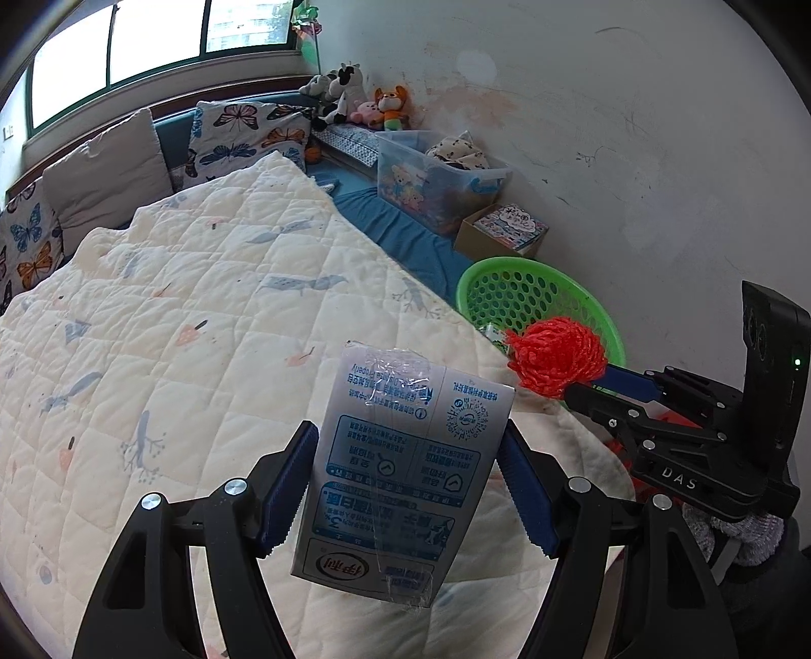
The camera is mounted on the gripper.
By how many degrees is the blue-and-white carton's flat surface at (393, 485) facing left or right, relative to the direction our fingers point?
1° right.
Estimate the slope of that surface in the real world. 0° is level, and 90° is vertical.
37°.
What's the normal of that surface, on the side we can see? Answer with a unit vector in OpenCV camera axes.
[0.03, -0.07, -1.00]
